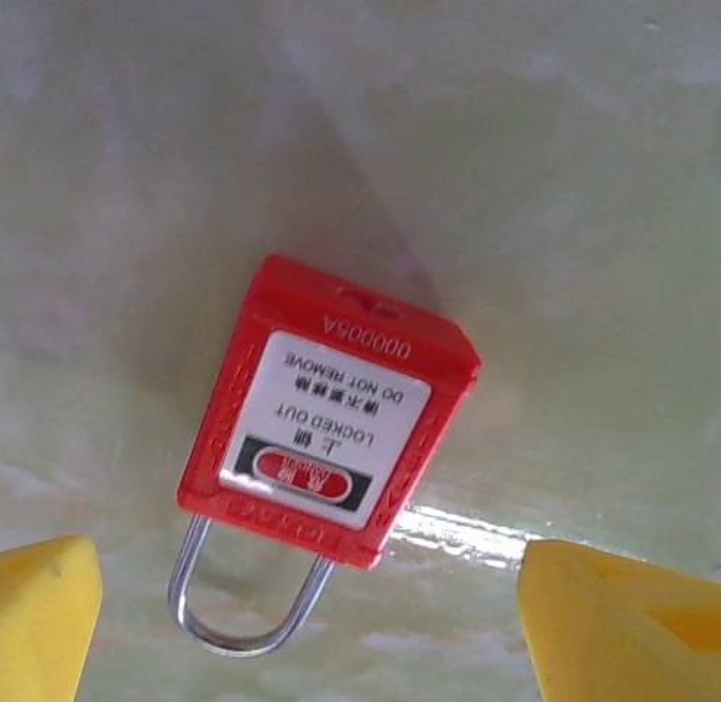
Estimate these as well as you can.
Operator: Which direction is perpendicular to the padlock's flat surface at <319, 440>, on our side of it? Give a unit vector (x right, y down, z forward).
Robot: [0.06, 0.36, -0.93]
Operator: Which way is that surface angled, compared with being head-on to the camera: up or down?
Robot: down
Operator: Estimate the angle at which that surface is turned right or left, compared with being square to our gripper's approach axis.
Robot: 1 deg left
